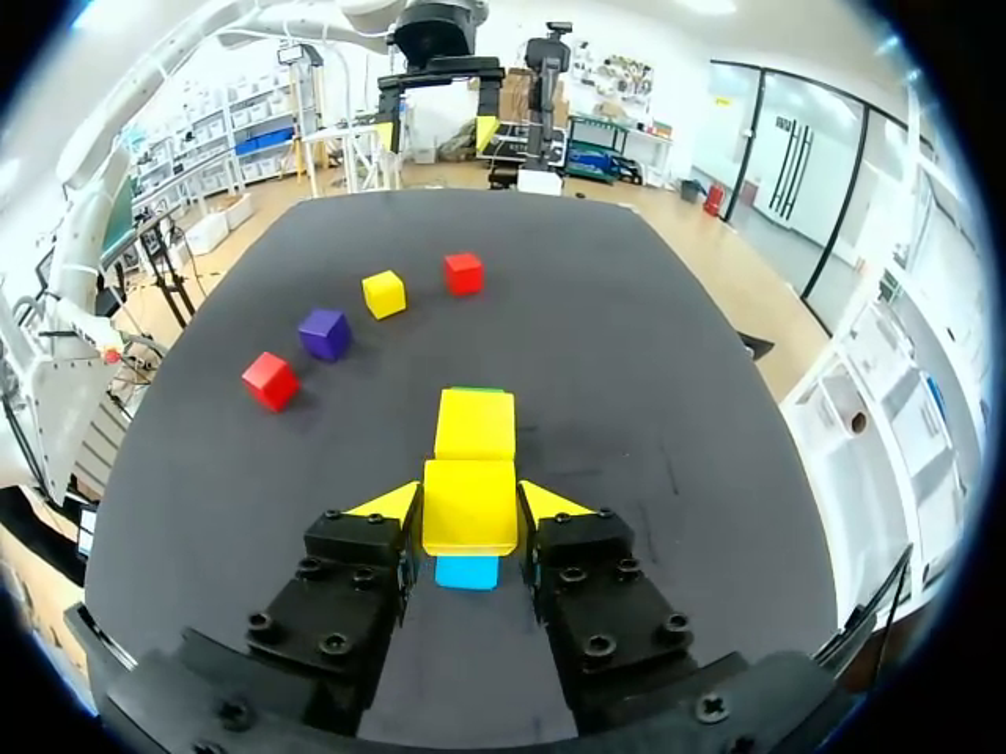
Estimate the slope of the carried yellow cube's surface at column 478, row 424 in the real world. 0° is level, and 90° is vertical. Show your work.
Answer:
Normal (right, down, forward): x=0.09, y=-0.63, z=-0.77
Up: x=0.10, y=-0.63, z=-0.77
Result: 1 deg
